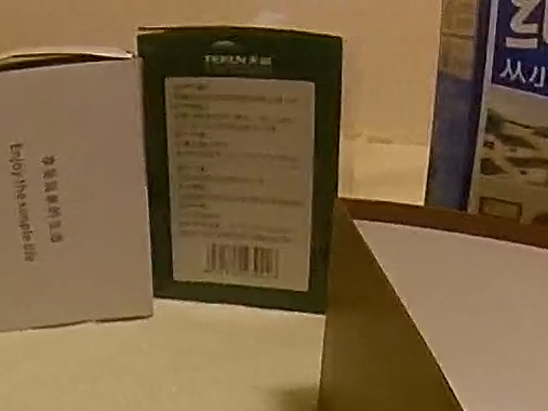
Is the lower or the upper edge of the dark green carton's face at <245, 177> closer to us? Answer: The upper edge.
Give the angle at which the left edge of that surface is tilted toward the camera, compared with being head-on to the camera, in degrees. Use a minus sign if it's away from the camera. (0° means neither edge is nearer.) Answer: -9
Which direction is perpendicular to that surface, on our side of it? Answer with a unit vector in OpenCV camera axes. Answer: [-0.12, 0.21, -0.97]
